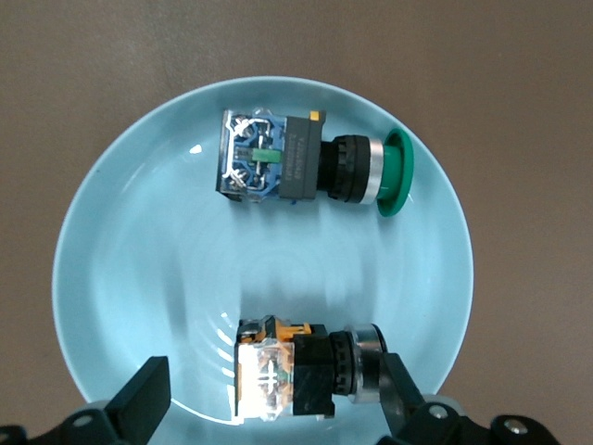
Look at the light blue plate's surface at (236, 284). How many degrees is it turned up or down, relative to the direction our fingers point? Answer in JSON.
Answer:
{"direction": "none", "degrees": 0}
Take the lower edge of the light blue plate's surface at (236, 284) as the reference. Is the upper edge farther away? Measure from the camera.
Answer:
no
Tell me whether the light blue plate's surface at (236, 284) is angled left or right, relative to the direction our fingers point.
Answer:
right
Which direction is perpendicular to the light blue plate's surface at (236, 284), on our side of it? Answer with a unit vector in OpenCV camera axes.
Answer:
x=0.13, y=0.08, z=-0.99
